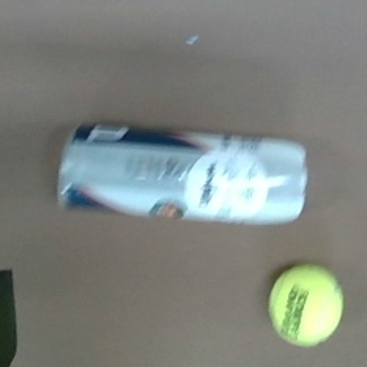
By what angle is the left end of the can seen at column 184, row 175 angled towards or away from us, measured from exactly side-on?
0 degrees
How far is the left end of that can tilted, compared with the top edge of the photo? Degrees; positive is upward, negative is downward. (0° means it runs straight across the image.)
5
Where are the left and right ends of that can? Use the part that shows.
column 60, row 164 and column 306, row 186
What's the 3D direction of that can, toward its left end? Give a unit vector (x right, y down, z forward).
[-1.00, -0.10, 0.00]
